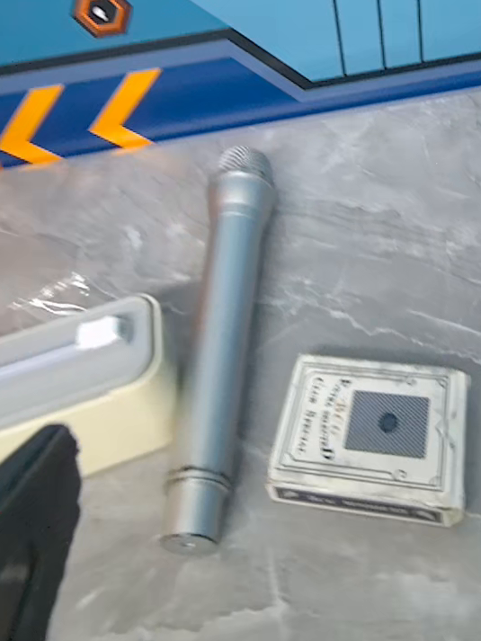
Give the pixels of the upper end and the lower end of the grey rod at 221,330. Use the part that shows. 250,148 and 186,553
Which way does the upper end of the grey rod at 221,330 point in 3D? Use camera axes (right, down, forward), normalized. x=0.10, y=-0.84, z=0.53
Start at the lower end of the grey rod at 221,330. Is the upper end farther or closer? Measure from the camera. Farther
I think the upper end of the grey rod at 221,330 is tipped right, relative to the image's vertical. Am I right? Yes
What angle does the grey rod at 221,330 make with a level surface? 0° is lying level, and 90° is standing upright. 4°
